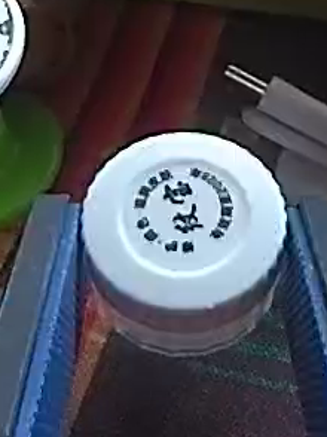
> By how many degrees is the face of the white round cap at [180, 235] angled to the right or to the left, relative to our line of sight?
2 degrees left.
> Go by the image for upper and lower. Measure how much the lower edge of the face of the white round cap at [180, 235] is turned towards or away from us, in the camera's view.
23 degrees towards.
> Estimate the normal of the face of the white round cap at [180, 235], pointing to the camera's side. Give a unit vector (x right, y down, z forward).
x=-0.05, y=-0.41, z=-0.91
